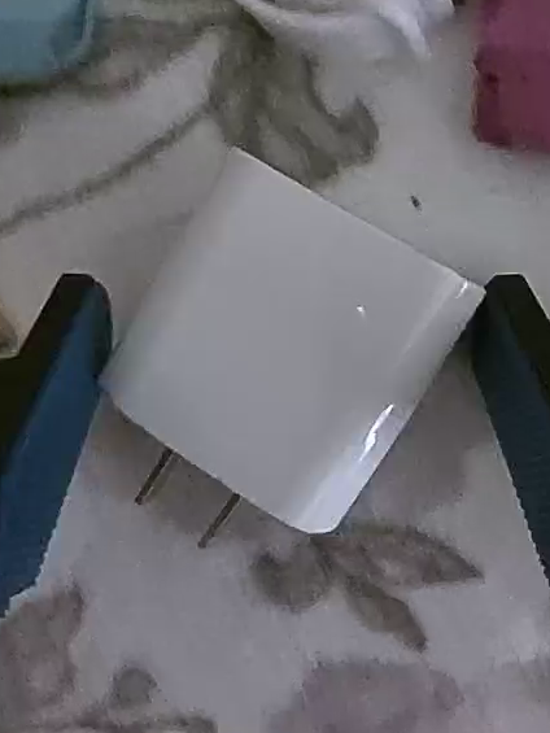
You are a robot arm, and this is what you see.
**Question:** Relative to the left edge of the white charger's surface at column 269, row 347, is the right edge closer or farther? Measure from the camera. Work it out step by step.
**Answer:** Normal (right, down, forward): x=-0.28, y=0.10, z=-0.95
Result: Closer.

